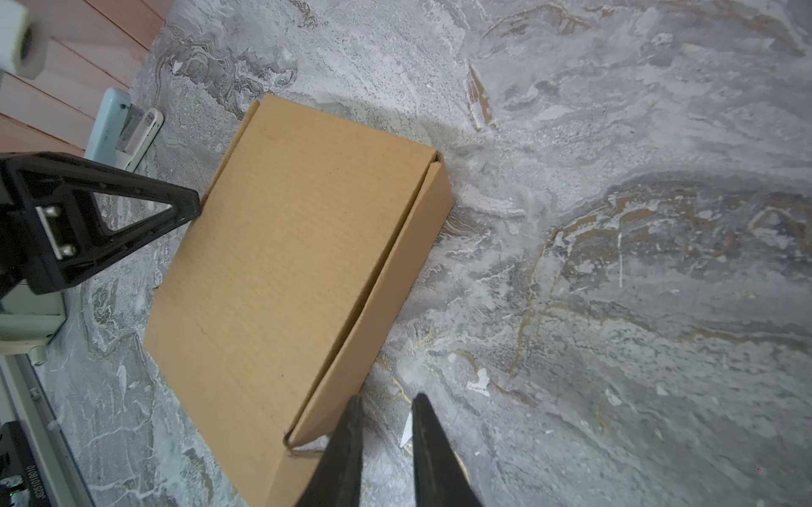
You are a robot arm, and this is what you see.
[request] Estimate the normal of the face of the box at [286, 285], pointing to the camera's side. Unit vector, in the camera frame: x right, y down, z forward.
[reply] x=-0.33, y=-0.22, z=-0.92
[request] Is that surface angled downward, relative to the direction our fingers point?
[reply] no
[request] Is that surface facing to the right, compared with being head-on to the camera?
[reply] no
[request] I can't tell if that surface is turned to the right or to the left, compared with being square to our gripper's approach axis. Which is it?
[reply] left
